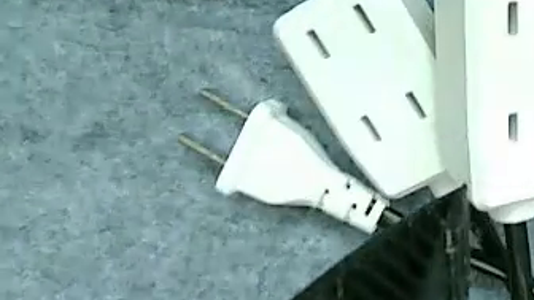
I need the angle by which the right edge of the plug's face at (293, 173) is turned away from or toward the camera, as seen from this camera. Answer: 16° toward the camera
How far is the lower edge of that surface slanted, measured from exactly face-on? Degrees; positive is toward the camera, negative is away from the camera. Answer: -15
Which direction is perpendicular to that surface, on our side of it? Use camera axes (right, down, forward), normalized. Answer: [-0.29, 0.22, -0.93]
